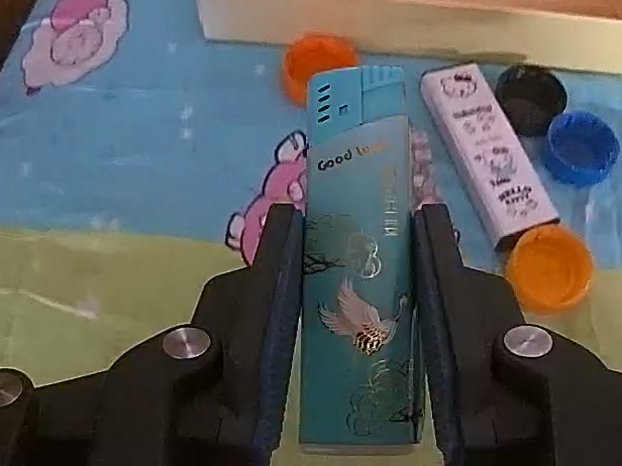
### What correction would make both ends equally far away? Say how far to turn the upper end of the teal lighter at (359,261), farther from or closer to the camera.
turn it 15° closer to the camera

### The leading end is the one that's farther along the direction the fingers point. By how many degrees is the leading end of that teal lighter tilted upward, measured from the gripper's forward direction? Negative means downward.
43

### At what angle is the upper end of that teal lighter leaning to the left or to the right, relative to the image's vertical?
1° left

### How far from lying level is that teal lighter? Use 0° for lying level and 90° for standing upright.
9°

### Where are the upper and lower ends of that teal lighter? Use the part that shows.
(357,66) and (362,454)

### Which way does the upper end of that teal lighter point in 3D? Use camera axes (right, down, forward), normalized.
x=0.02, y=-0.96, z=0.28

